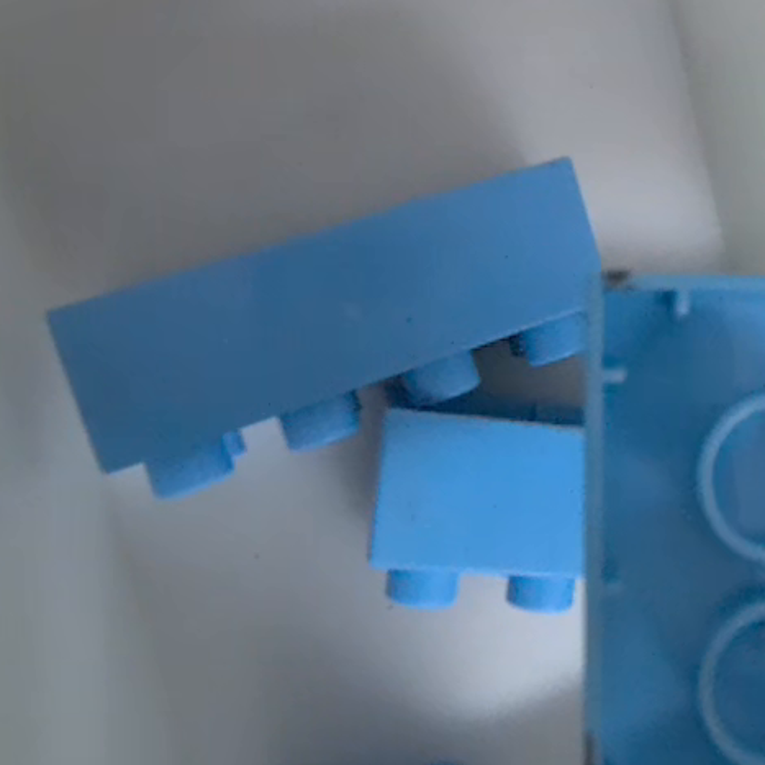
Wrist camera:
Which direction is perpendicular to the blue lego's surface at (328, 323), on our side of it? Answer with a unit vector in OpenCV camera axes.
x=0.00, y=0.12, z=-0.99
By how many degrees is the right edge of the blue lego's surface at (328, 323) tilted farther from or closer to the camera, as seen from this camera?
closer by 2 deg
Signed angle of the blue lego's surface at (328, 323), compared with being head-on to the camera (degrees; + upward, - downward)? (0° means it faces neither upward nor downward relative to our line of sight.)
-4
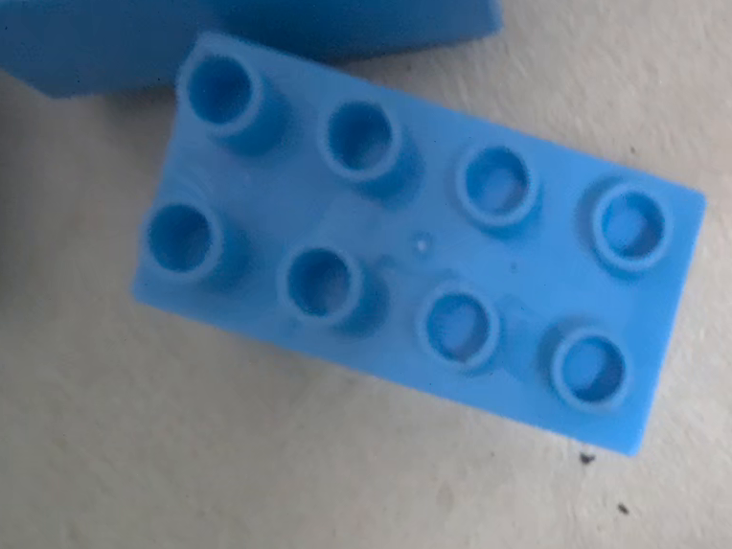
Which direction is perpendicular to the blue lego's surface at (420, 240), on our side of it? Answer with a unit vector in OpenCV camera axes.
x=-0.34, y=-0.19, z=-0.92
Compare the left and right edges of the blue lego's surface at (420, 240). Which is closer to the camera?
right
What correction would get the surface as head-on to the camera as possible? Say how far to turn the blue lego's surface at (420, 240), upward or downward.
turn it down by 14 deg
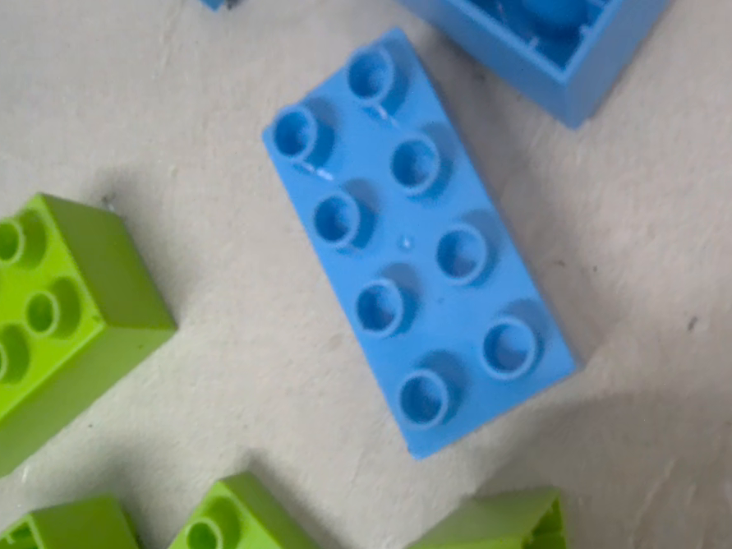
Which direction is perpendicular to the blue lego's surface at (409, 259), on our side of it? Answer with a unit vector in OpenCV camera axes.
x=-0.47, y=-0.13, z=-0.87
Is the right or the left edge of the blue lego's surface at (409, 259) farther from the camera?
left
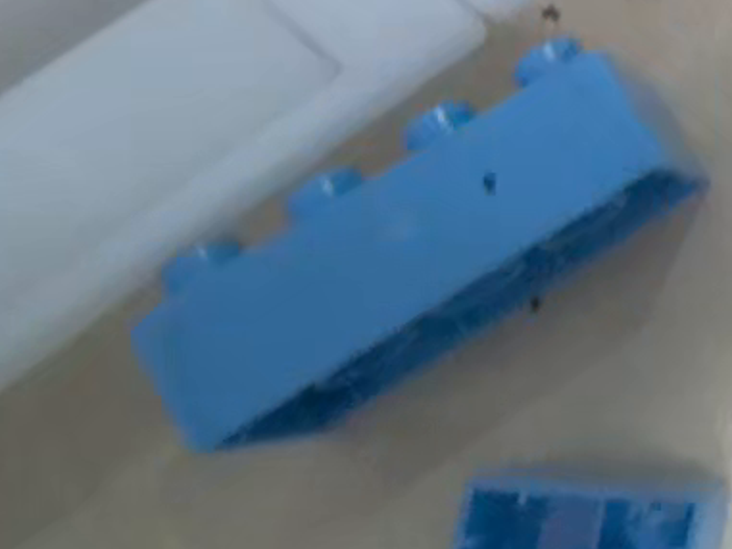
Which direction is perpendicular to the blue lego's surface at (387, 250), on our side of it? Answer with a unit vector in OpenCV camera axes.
x=-0.38, y=-0.04, z=-0.93
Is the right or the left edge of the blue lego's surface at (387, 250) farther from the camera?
left
